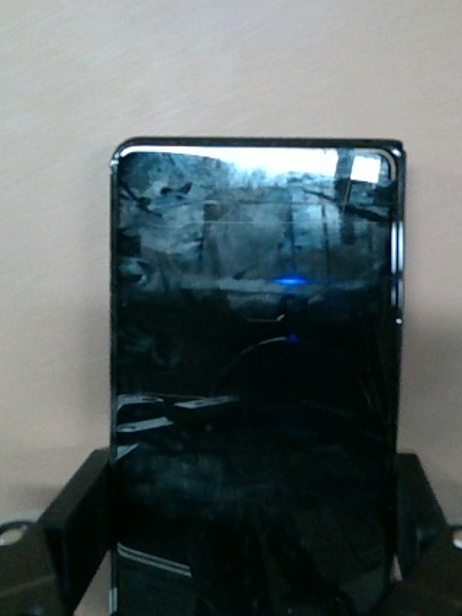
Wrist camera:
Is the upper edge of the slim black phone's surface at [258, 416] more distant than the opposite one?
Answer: No.
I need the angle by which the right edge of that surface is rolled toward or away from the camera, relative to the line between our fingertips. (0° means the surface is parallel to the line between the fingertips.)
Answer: Toward the camera by 3°.
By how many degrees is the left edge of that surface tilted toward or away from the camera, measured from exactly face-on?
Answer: Away from the camera by 6°.
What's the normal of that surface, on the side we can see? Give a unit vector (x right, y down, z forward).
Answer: [-0.16, 0.12, -0.98]
